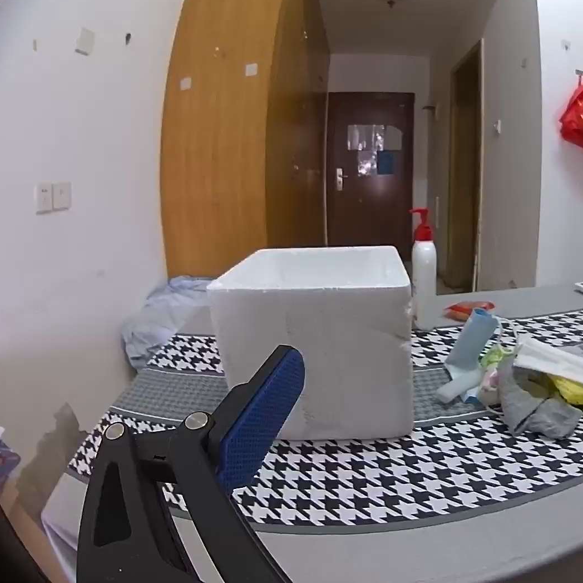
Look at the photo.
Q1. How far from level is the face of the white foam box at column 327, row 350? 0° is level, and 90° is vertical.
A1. 90°

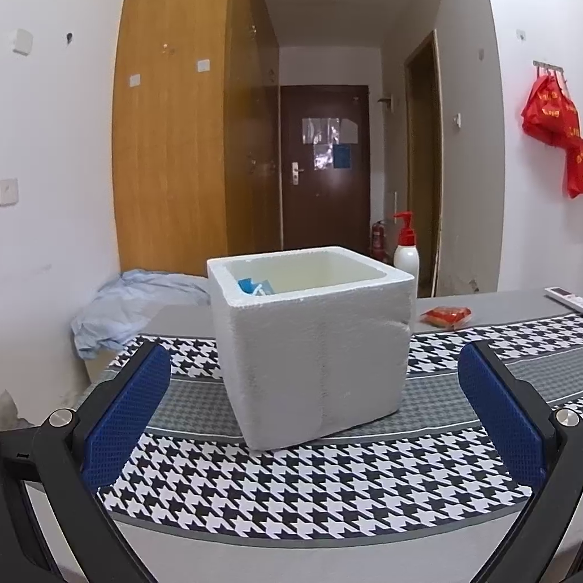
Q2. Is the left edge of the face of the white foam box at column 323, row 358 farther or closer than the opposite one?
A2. Closer

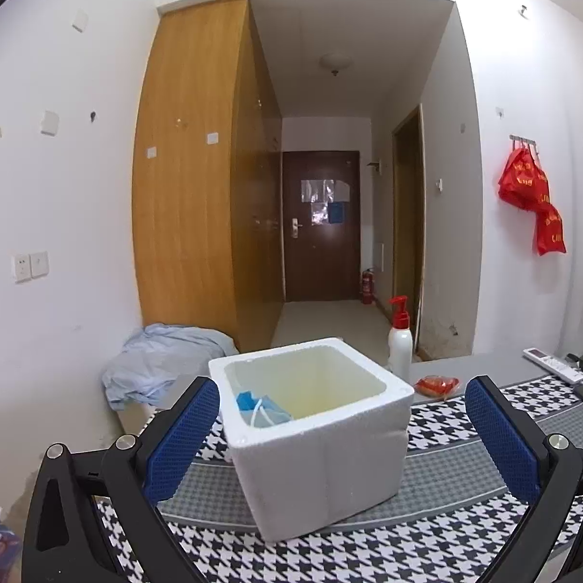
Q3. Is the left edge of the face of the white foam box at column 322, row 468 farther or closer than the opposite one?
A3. Closer

